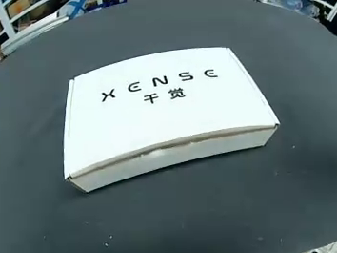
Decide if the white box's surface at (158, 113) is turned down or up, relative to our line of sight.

up

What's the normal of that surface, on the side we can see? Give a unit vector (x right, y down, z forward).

(-0.05, -0.59, -0.80)

